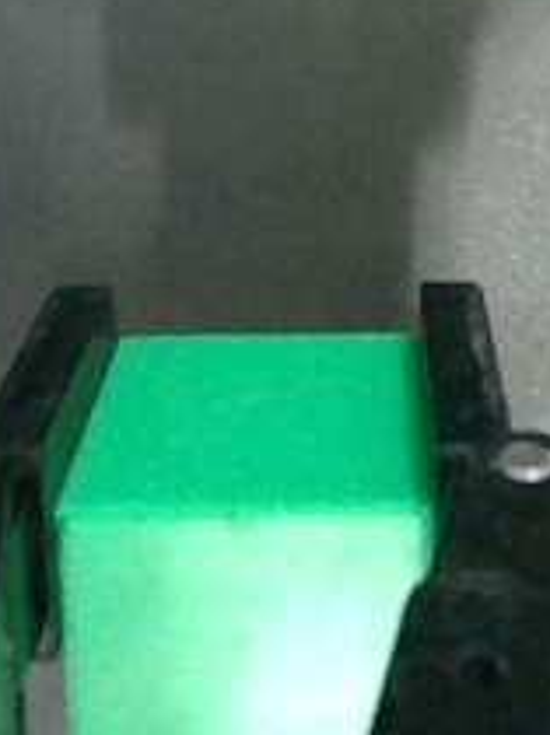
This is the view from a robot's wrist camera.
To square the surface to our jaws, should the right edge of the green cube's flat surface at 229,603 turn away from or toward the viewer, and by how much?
turn it away from the viewer by 1°
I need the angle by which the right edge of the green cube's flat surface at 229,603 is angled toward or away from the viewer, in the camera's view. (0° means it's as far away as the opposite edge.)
toward by 7°
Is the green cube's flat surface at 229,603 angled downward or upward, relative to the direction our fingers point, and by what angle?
down by 5°
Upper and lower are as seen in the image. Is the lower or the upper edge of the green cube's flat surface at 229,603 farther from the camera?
lower
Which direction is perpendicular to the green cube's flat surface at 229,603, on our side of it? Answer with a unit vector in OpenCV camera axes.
x=-0.07, y=0.48, z=-0.87
